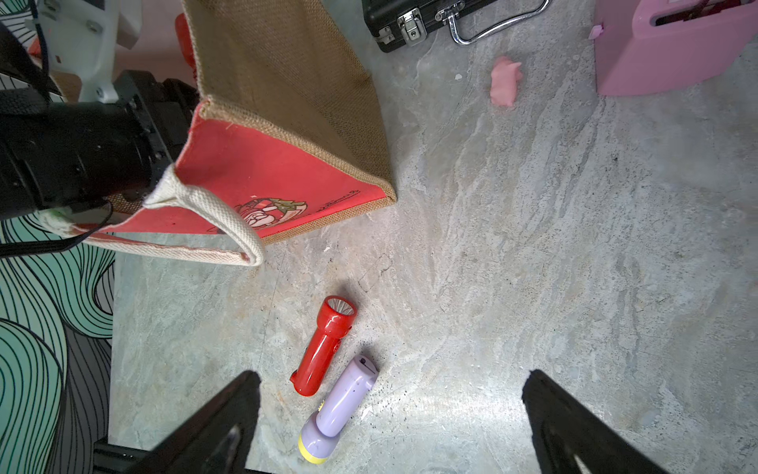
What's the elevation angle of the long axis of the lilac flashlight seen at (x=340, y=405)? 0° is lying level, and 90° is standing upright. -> 5 degrees
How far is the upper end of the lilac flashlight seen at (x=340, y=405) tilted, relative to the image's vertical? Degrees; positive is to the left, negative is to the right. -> -34
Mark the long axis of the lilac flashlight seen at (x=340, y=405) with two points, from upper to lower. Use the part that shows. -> (x=370, y=360) and (x=305, y=458)
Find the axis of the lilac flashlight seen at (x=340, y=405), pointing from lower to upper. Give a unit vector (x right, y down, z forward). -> [0.57, -0.82, -0.07]
